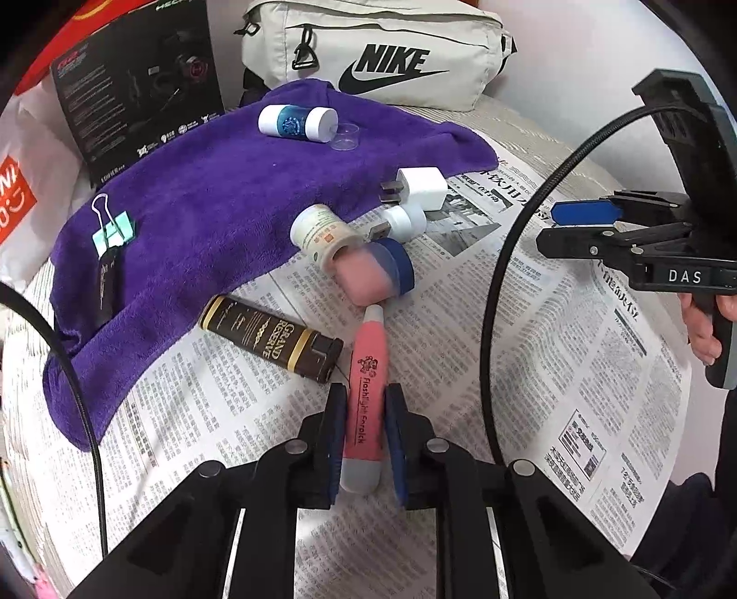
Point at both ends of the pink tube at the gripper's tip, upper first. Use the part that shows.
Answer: x=373, y=304 and x=358, y=494
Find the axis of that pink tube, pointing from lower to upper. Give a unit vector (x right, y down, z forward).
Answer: [0.07, -0.80, 0.60]
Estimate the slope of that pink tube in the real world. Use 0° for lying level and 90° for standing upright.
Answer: 4°
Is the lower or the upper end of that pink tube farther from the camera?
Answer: upper
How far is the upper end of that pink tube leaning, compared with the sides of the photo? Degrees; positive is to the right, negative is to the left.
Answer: 4
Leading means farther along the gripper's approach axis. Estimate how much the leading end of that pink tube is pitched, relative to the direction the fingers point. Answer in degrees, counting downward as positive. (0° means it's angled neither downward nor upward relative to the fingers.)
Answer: -42
